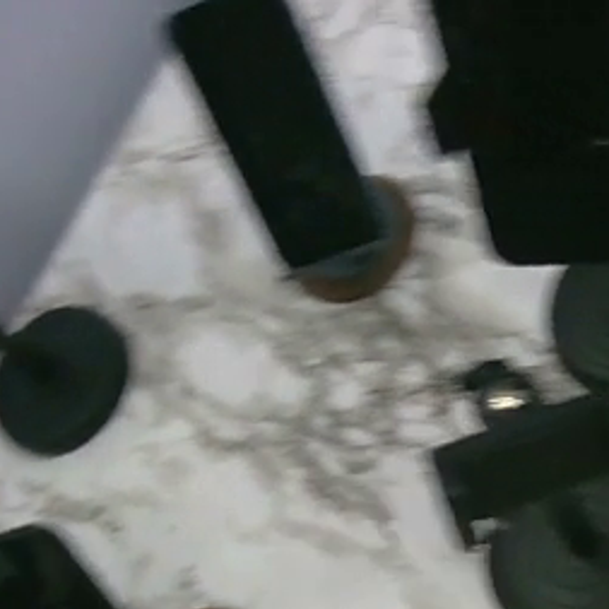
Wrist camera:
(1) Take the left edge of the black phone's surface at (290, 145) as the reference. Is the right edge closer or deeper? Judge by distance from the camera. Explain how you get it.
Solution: Normal (right, down, forward): x=-0.13, y=0.44, z=-0.89
Result: closer
